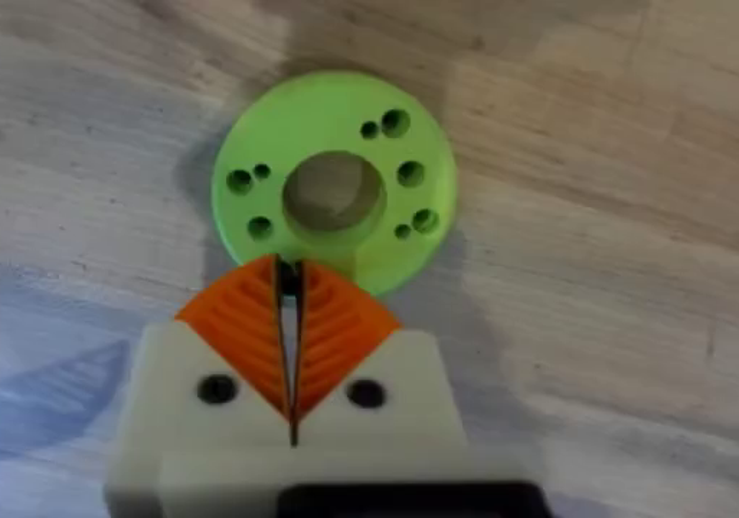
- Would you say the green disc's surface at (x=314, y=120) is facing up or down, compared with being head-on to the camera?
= Down
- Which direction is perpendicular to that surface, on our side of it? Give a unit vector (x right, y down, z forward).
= [0.14, 0.42, -0.90]
